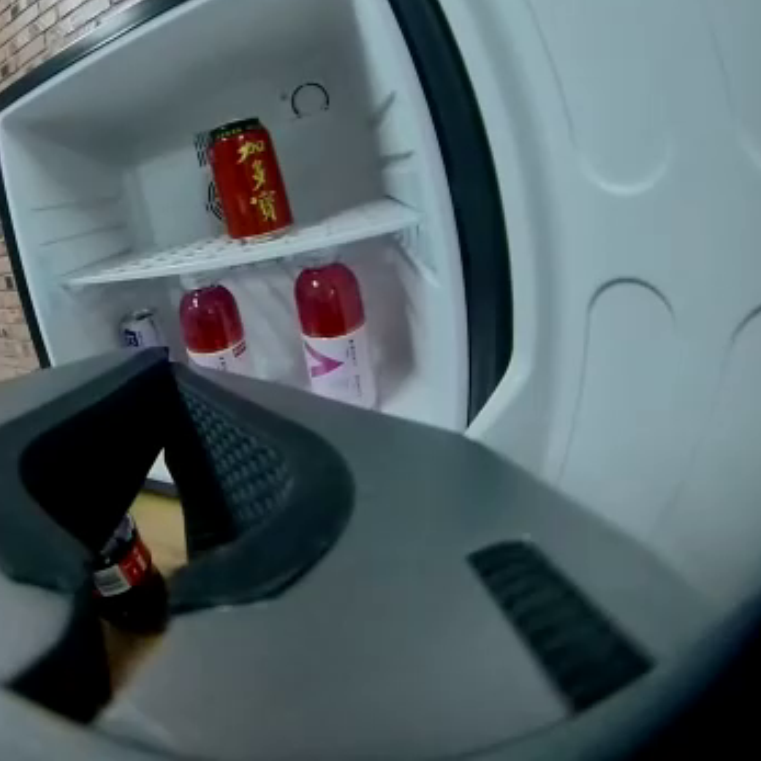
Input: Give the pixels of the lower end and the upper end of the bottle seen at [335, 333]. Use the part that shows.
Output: [348, 411] and [318, 259]
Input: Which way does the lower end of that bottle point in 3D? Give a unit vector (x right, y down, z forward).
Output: [0.14, 0.90, 0.42]
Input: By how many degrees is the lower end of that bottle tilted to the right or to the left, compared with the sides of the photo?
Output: To the right by 11 degrees
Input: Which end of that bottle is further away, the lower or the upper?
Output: The lower end
